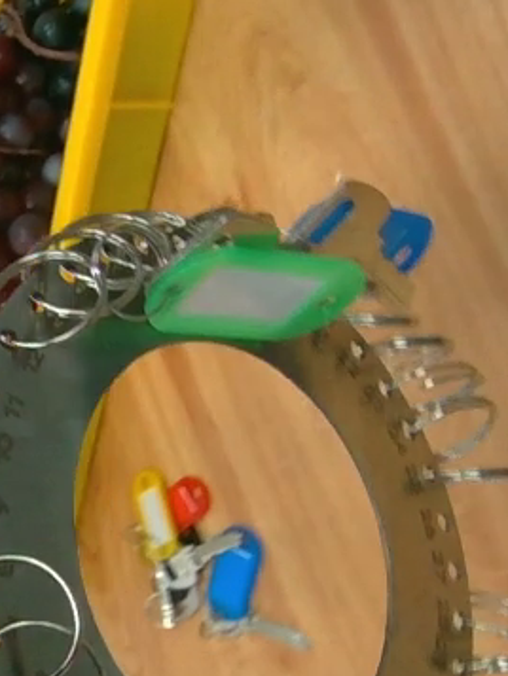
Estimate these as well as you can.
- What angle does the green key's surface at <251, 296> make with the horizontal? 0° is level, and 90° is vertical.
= 66°.
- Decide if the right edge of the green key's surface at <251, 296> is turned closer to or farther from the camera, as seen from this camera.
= Farther.
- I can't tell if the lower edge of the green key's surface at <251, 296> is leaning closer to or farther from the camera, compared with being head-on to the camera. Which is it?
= Farther.
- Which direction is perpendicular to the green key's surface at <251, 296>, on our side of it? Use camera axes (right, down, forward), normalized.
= [0.31, 0.61, -0.73]
